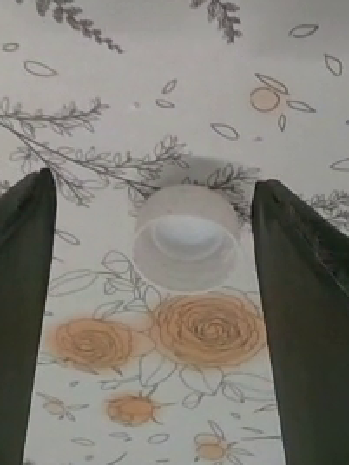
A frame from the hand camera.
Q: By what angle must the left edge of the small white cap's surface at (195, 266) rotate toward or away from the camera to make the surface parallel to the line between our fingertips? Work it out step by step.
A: Normal (right, down, forward): x=0.03, y=0.61, z=-0.79
Line between the fingertips: x=1.00, y=0.00, z=0.02
Result: turn it away from the camera by 1°
